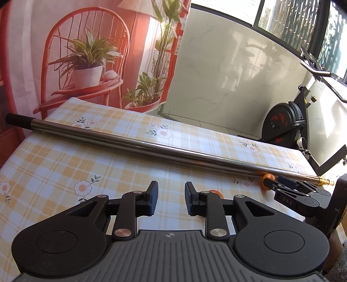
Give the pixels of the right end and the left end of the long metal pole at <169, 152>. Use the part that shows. <333, 183> and <5, 117>
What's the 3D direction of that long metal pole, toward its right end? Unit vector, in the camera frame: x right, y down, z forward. (0.97, 0.20, 0.10)
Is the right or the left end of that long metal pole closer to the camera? The left end
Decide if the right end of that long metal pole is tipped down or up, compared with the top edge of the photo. Down
